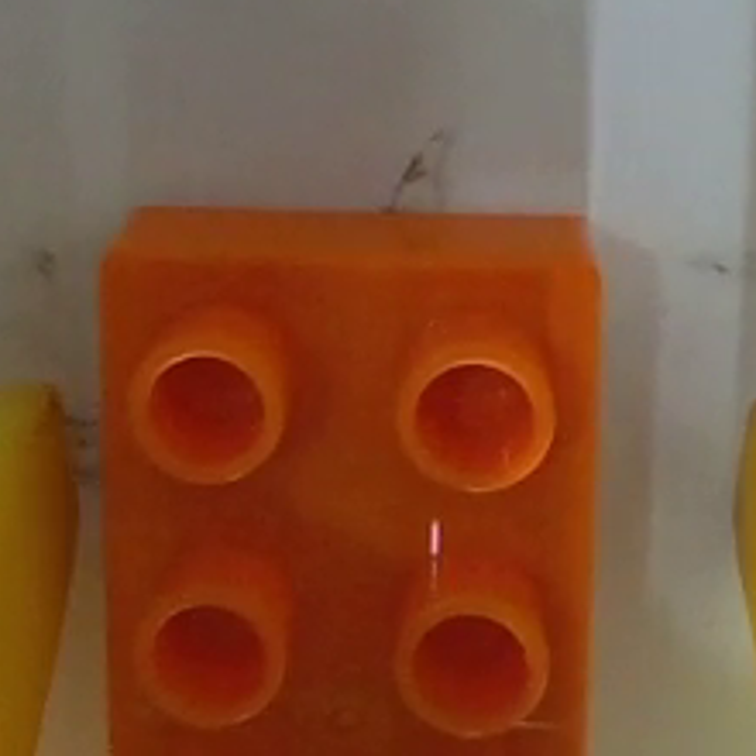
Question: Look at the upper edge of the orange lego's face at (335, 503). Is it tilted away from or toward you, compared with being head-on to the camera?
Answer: toward me

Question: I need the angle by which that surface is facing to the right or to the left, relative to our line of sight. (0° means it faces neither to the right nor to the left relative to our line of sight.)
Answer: 5° to the left

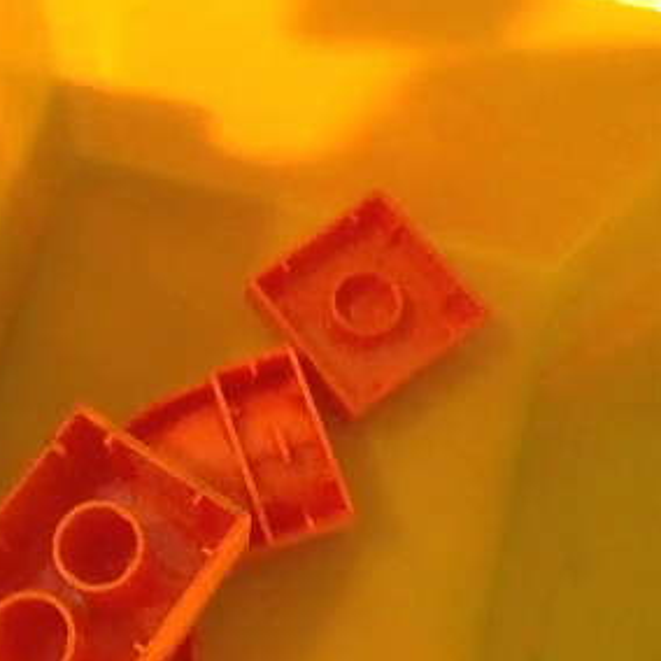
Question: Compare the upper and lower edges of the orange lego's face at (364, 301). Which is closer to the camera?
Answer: the lower edge

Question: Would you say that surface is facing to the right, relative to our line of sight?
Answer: yes

